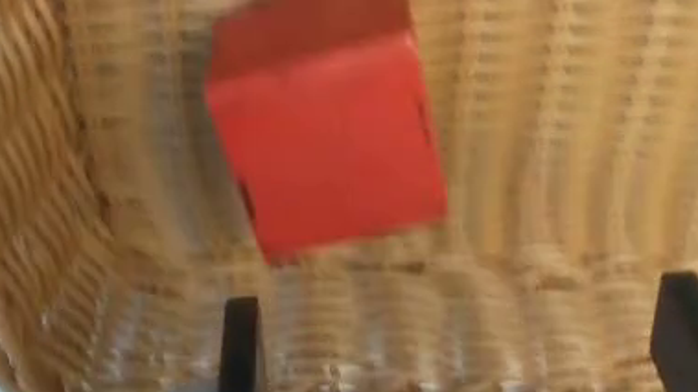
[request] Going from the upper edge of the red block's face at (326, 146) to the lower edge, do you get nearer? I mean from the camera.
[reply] Nope
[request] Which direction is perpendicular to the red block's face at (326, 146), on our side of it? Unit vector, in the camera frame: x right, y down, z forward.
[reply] (0.02, 0.50, -0.87)
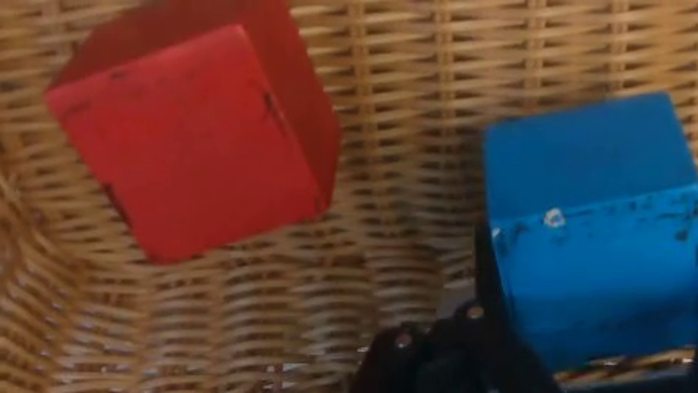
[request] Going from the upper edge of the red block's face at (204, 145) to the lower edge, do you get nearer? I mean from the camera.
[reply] Nope
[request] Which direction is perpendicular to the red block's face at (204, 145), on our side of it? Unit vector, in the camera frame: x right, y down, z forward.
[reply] (-0.06, 0.46, -0.88)
